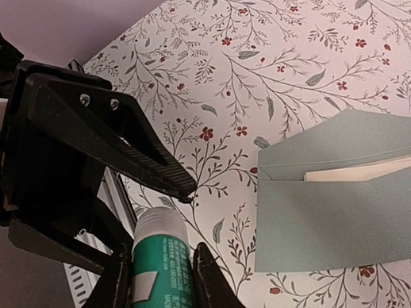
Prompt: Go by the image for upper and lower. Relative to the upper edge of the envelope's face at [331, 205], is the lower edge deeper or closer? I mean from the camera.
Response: Closer

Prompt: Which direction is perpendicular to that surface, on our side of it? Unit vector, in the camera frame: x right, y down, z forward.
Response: [-0.32, -0.40, -0.86]

